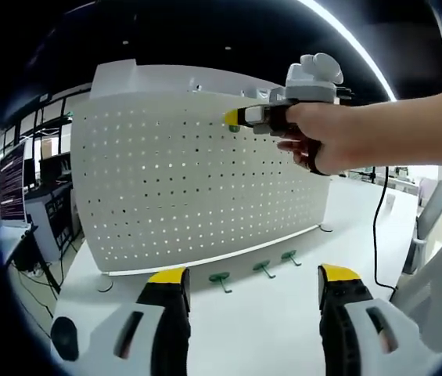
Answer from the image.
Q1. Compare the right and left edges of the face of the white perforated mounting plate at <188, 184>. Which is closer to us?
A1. left

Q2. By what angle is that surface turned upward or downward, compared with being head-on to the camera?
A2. down by 12°

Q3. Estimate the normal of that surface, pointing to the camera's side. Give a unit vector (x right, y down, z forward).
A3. x=0.35, y=0.22, z=-0.91

